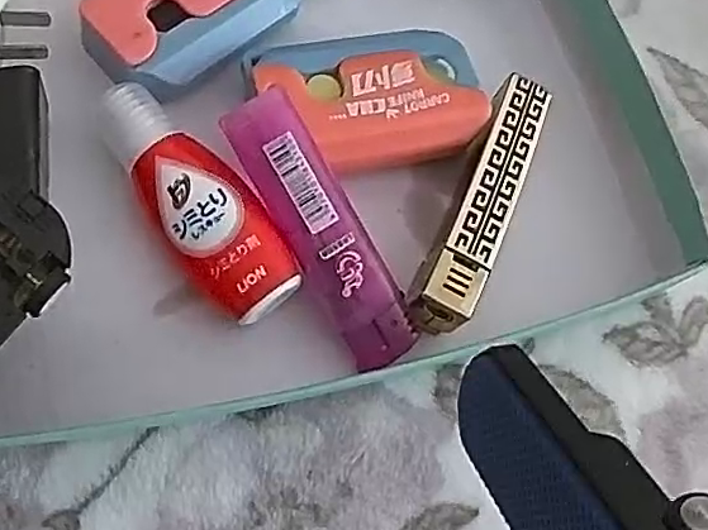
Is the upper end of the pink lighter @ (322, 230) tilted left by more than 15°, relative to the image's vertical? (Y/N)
Y

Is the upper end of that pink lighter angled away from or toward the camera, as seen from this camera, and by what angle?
9° toward the camera.

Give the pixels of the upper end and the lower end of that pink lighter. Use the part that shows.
(248, 100) and (393, 361)

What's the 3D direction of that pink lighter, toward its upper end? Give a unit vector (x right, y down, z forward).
(-0.48, -0.85, -0.22)

